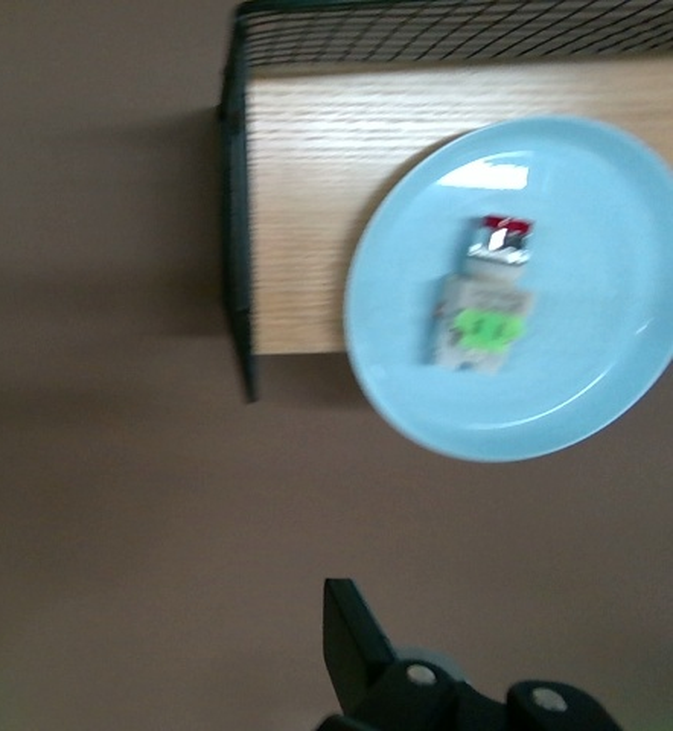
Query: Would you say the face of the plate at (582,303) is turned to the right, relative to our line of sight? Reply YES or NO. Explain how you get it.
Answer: Normal (right, down, forward): (0.25, 0.28, -0.93)
Result: YES
